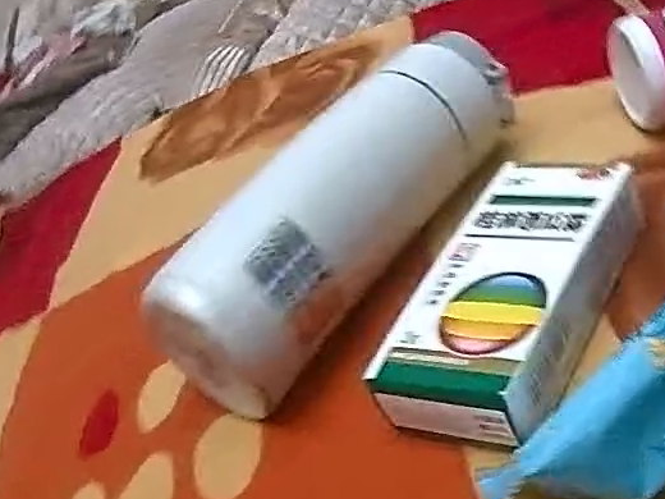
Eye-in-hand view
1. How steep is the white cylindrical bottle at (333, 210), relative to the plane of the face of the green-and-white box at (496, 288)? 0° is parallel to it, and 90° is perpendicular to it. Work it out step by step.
Ends: upper (495, 58); lower (189, 379)
Axis, lower to upper (right, down, forward): [0.61, -0.65, 0.46]
Other normal: [-0.43, -0.74, -0.51]
Result: 1°.
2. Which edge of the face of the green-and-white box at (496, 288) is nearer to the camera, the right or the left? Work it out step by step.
Normal (right, down, forward): [-0.43, -0.74, -0.51]
Result: The right edge.
